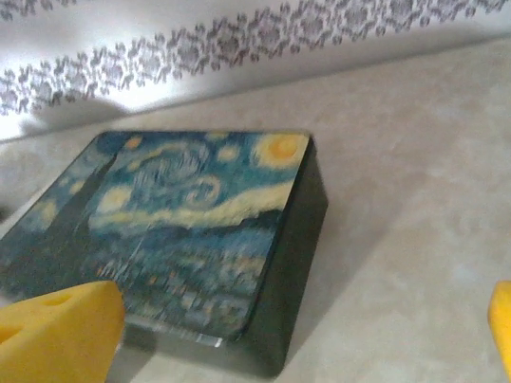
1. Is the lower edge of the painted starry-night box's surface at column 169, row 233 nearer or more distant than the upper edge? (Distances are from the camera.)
nearer
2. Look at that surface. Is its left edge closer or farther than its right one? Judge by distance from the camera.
farther
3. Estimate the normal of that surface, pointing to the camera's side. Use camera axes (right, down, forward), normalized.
[-0.31, -0.64, -0.71]
